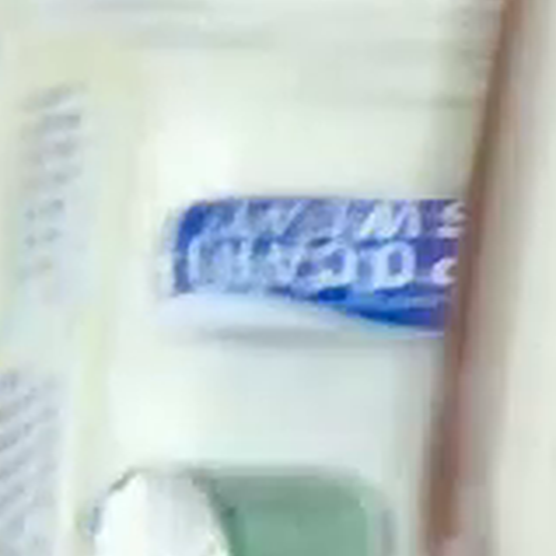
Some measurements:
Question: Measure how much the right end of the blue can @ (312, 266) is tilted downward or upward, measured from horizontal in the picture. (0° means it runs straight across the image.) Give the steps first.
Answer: Ends: right (463, 262); left (162, 271)
Result: 2° up

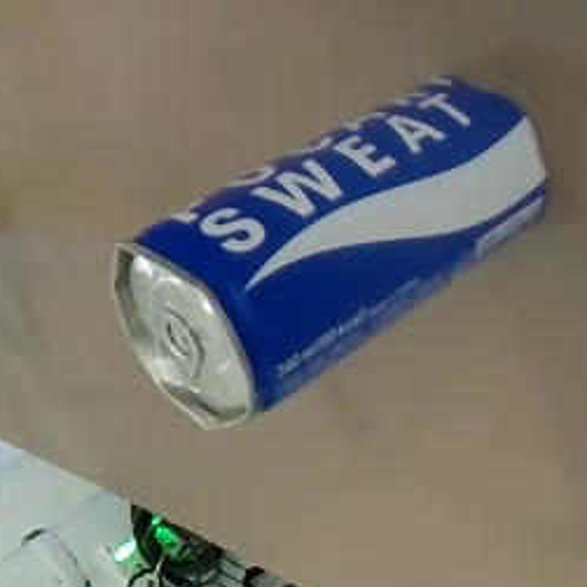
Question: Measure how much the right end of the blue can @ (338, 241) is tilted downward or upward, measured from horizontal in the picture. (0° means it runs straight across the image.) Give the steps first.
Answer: Ends: right (529, 121); left (145, 365)
Result: 32° up

